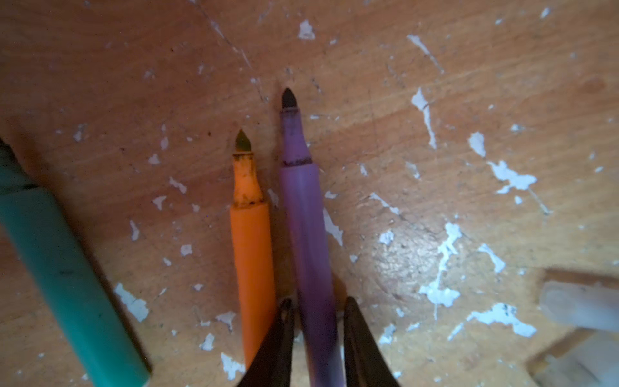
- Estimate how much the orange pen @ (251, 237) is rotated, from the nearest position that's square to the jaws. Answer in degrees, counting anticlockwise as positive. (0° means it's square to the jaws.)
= 4
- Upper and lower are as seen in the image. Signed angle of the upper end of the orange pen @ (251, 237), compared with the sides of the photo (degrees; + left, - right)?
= 5
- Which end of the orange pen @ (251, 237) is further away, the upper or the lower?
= lower
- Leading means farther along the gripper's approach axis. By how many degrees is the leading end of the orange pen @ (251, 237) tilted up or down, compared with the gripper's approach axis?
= up by 69°
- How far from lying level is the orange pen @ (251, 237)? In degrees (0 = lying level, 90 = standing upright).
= 3°
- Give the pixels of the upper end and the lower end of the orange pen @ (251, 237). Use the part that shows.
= (242, 129) and (262, 364)
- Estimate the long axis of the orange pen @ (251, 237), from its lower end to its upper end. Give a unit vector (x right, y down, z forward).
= x=-0.06, y=-0.99, z=-0.12
